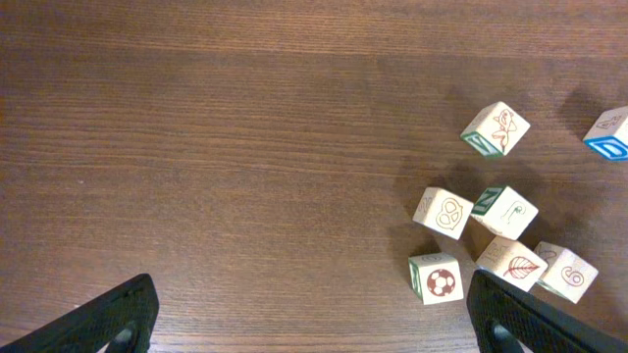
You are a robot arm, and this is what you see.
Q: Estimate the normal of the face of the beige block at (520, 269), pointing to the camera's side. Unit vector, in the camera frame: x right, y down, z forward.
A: [-0.02, -0.04, -1.00]
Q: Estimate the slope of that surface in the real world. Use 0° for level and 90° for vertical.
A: 0 degrees
